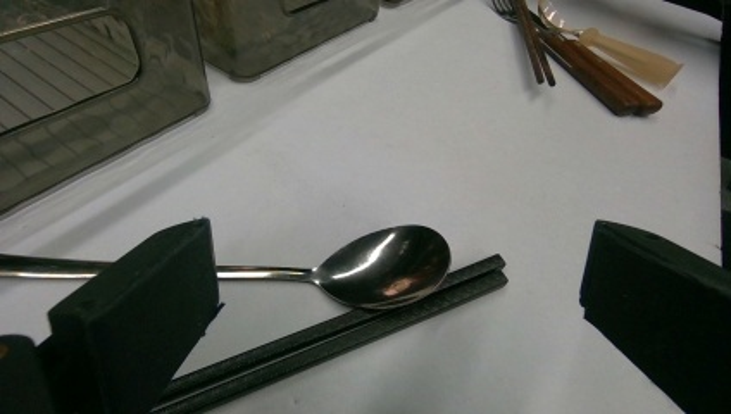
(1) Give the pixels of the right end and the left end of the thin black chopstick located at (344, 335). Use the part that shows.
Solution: (508, 272) and (153, 408)
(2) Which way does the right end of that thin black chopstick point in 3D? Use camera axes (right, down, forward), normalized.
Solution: x=0.91, y=-0.24, z=0.35
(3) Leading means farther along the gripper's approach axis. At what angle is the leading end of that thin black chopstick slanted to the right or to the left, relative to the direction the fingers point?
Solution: Right by 66 degrees
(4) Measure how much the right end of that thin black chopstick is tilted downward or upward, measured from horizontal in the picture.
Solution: Up by 21 degrees
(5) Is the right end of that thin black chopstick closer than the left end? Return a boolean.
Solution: False
